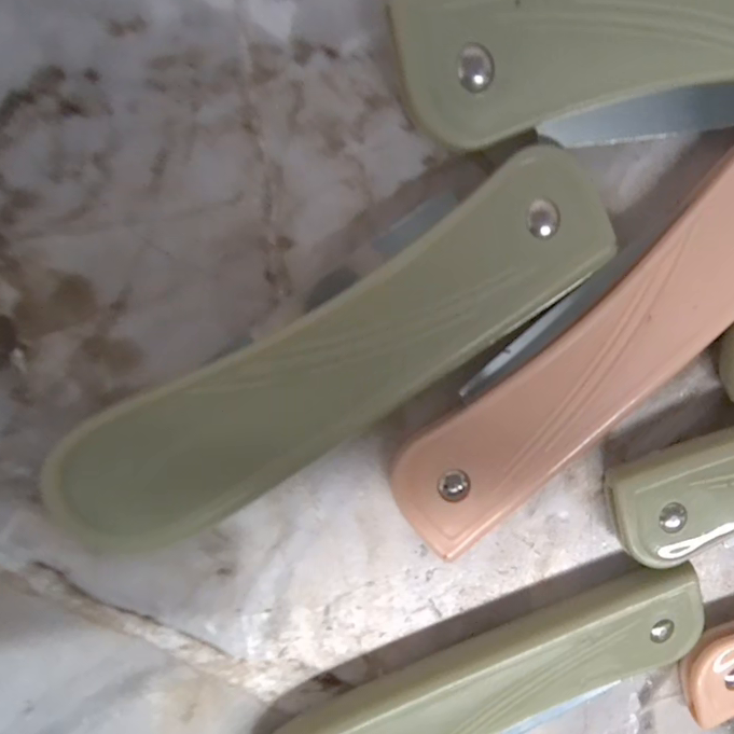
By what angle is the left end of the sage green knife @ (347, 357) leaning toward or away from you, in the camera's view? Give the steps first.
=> Ends: left (64, 531); right (600, 201)
Axis, right to left (right, down, forward): x=-0.85, y=0.52, z=0.01
Result: Away from me by 1°.
